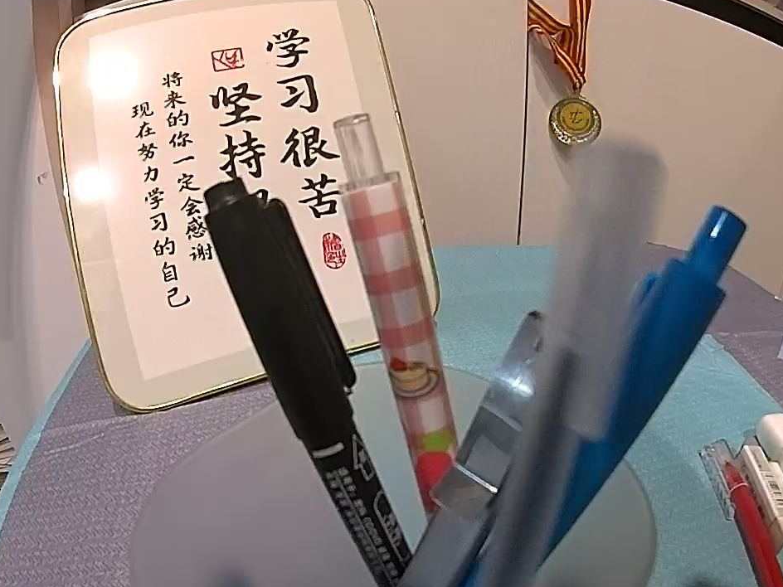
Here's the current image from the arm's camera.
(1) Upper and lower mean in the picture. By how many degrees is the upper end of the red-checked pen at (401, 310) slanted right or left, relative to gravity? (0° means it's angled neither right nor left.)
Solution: left by 13 deg
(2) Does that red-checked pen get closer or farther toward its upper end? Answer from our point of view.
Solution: closer
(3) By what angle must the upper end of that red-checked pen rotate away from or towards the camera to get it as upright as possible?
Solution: turn it towards the camera by 11 deg
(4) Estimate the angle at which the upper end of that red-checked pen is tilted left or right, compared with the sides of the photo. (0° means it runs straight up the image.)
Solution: left by 14 deg
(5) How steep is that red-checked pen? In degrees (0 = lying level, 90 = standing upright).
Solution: 73 deg
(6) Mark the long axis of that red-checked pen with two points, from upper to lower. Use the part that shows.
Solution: (351, 115) and (448, 508)
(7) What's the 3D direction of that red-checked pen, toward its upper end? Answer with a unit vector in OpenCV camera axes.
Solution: x=-0.23, y=-0.95, z=-0.21
